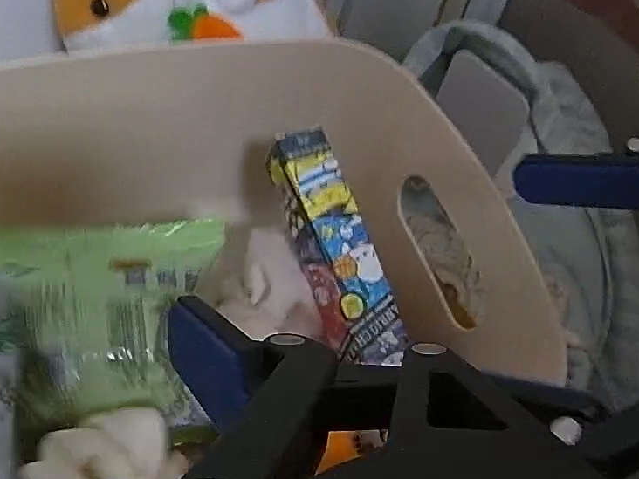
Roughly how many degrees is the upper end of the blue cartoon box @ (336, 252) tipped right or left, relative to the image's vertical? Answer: left by 20 degrees
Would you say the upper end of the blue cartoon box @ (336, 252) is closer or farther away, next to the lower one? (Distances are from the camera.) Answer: farther away
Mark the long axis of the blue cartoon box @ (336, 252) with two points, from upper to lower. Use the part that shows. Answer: (289, 132) and (376, 373)
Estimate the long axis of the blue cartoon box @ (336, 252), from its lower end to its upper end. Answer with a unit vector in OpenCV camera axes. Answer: x=-0.35, y=-0.90, z=0.28
